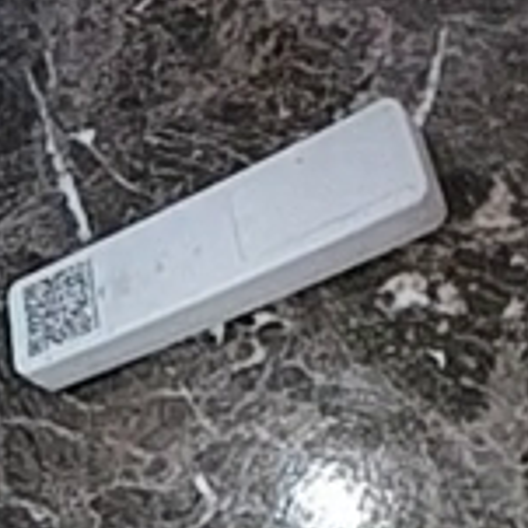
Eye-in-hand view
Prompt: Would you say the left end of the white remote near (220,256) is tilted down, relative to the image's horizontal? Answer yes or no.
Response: yes

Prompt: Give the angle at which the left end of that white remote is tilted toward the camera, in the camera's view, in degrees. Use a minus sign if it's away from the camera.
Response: -19

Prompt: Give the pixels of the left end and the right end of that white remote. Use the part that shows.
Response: (10,351) and (428,155)

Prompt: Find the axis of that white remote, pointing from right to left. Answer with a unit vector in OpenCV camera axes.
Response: [-0.88, 0.38, 0.29]

